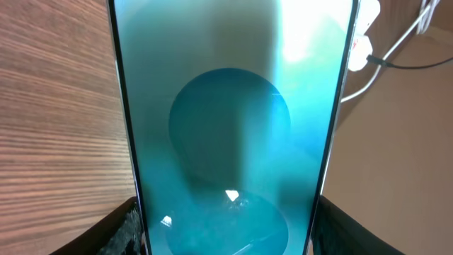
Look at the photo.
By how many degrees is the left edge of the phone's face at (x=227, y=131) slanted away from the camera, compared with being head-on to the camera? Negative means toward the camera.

-1

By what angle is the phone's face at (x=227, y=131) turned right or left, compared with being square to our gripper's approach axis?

1 degree right

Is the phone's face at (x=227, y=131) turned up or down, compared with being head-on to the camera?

down

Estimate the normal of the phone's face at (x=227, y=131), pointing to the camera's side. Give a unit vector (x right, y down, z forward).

x=0.02, y=0.33, z=-0.94

